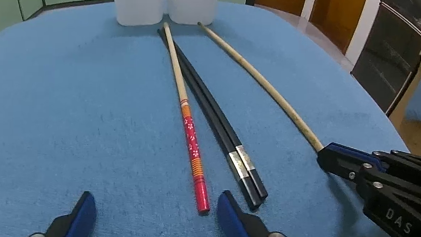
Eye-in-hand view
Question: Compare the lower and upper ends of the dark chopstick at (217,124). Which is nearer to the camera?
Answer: the lower end

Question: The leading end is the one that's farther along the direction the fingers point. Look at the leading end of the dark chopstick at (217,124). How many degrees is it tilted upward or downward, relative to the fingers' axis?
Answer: upward by 36°

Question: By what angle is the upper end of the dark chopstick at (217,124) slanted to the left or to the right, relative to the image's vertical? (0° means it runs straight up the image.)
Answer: to the left by 27°

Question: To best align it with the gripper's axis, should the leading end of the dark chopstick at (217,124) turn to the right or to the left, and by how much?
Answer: turn it to the right by 15°

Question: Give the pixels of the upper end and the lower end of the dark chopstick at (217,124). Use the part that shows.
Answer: (172,43) and (256,209)

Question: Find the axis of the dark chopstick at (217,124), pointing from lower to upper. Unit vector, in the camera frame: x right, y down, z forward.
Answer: [-0.36, -0.71, 0.60]

